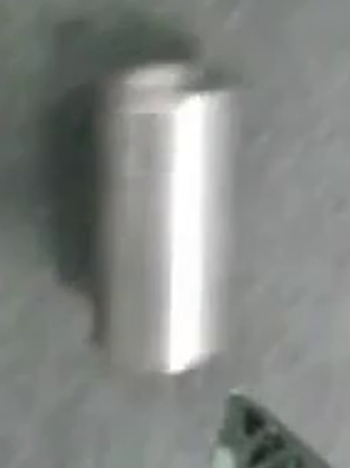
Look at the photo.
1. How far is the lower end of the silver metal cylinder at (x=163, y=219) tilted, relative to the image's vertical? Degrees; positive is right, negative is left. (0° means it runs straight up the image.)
-1
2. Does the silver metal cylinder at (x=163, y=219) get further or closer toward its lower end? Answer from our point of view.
Further.
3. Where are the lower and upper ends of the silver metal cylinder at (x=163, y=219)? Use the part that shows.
(x=160, y=374) and (x=167, y=62)
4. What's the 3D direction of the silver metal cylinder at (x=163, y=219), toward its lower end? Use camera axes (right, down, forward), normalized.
(-0.02, 0.95, 0.32)
